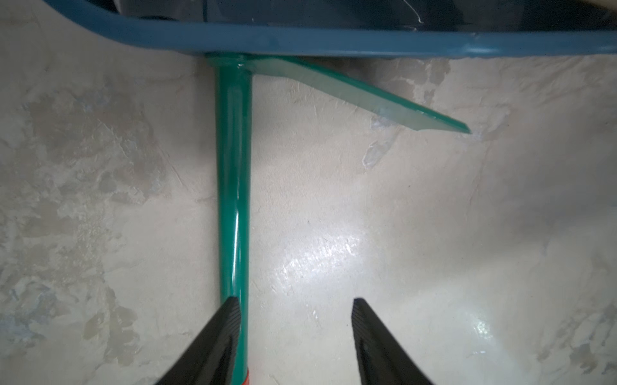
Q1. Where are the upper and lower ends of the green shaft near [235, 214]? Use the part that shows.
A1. [228, 64] and [242, 384]

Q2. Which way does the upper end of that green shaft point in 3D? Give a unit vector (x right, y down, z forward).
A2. x=0.05, y=-0.96, z=-0.29

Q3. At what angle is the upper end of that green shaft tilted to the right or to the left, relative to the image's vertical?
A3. 2° to the left

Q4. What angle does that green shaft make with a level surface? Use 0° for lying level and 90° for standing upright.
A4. 2°

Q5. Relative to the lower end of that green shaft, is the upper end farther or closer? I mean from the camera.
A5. closer

